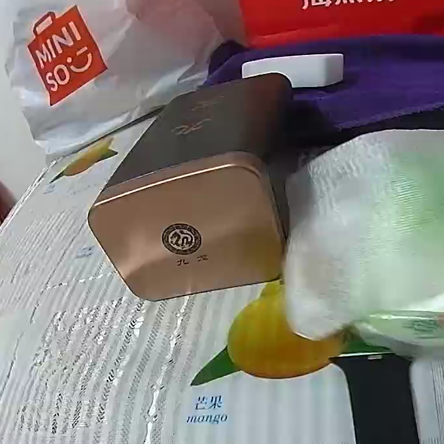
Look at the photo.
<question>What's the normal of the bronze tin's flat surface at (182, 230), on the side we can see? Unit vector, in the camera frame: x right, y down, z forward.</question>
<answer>x=-0.16, y=0.58, z=-0.80</answer>
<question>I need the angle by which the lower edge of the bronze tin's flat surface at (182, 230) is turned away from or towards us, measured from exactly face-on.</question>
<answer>Away from us by 38°</answer>
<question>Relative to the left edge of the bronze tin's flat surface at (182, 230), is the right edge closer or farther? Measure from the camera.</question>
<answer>Closer</answer>
